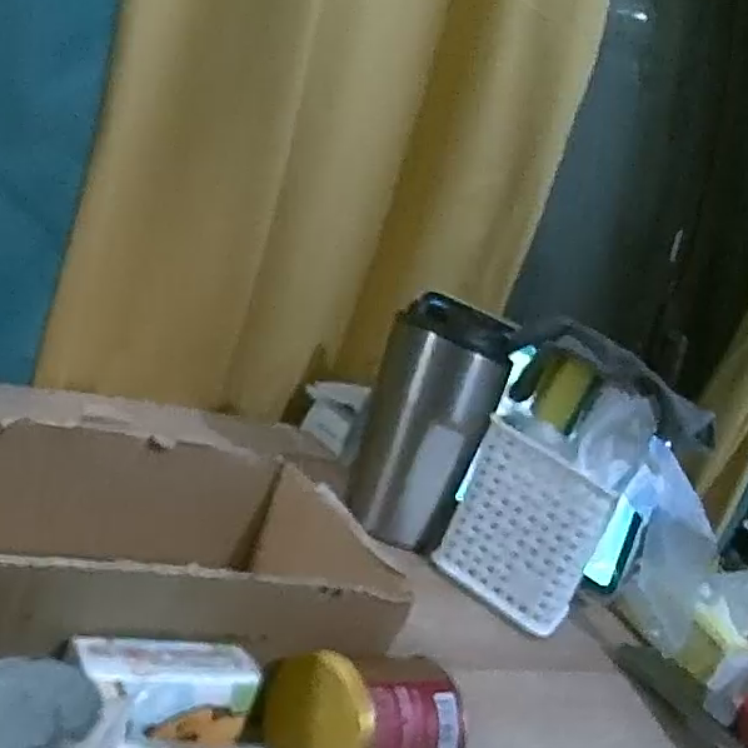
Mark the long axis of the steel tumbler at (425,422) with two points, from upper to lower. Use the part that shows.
(467,302) and (377,540)
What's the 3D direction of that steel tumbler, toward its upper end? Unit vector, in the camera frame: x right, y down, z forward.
[0.35, -0.92, -0.19]
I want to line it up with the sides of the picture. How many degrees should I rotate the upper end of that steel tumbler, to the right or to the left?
turn it to the left by 21°
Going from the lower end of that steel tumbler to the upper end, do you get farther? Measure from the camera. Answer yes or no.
no
